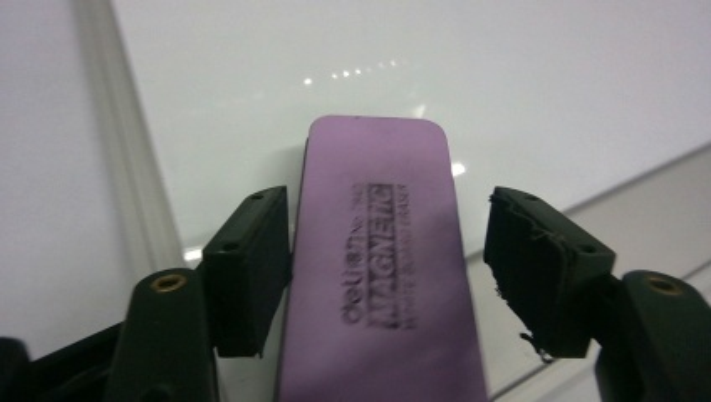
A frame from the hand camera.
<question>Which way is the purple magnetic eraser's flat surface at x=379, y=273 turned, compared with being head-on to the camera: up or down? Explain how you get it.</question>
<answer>Normal (right, down, forward): [0.04, -0.53, -0.85]
Result: Up.</answer>
